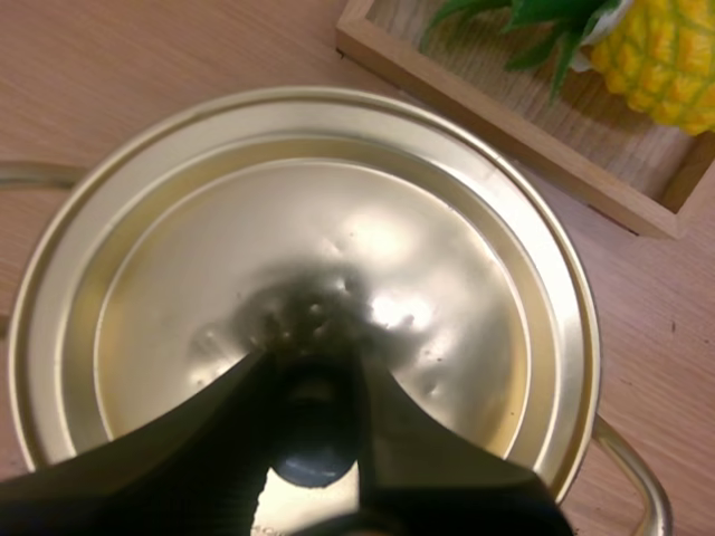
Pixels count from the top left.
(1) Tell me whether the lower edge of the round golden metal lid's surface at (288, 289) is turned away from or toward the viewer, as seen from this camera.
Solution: away
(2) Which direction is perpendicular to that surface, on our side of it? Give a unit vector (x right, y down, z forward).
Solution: x=0.00, y=0.11, z=-0.99
